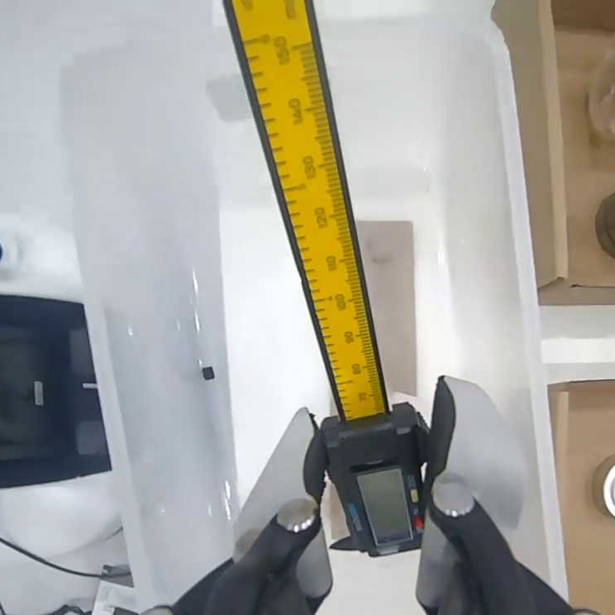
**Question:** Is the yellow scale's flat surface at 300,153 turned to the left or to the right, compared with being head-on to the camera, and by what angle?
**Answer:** 3° to the left

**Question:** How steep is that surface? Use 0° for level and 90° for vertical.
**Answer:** 32°

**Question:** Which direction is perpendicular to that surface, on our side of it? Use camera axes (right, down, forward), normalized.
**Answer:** [-0.04, 0.34, -0.94]

